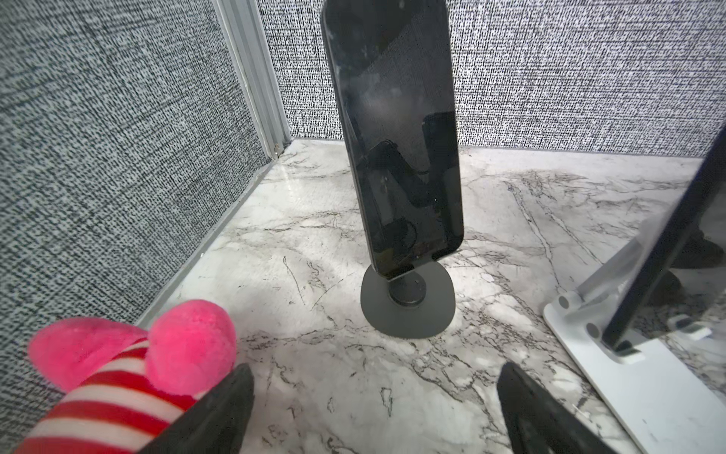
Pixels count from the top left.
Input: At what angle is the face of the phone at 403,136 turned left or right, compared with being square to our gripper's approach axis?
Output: 21° right.
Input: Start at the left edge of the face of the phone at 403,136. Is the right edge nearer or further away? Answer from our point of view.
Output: Further away.
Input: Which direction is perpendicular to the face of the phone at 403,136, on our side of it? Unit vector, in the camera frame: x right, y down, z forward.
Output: x=0.33, y=0.26, z=-0.91
